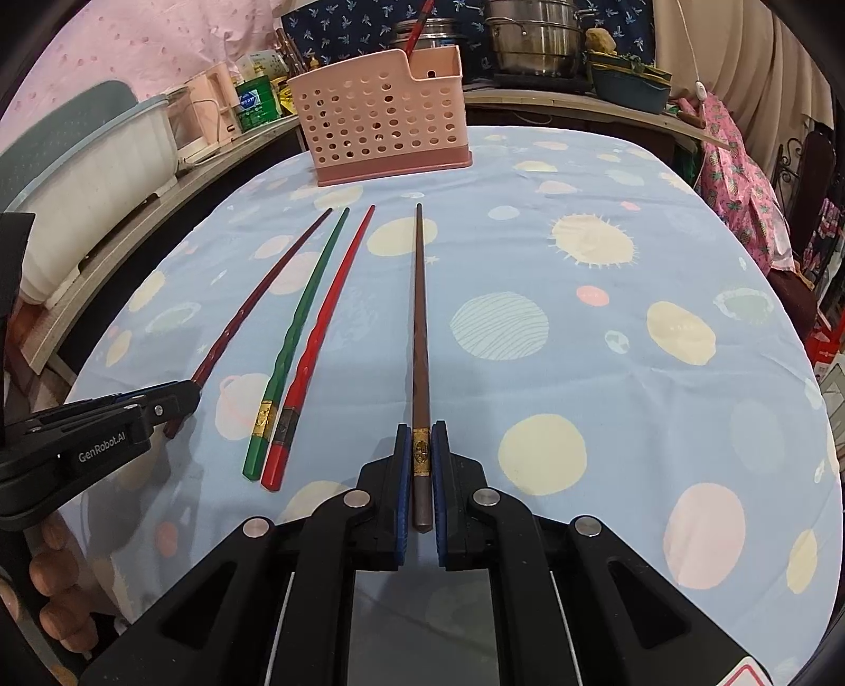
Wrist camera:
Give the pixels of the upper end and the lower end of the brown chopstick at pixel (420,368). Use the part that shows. (419,203) and (422,532)
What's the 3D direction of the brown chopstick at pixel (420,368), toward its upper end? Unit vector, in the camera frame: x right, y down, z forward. [-0.01, -0.73, 0.69]
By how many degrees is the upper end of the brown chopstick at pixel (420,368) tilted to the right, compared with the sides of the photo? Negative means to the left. -1
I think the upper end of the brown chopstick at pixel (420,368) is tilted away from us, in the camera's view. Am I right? yes
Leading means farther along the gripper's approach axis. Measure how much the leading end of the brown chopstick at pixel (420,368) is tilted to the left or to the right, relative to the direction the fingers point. 1° to the left
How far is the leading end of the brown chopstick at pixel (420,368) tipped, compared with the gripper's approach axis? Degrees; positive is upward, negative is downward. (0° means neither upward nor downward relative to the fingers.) 34
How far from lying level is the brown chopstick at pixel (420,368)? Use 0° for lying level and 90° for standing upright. 3°
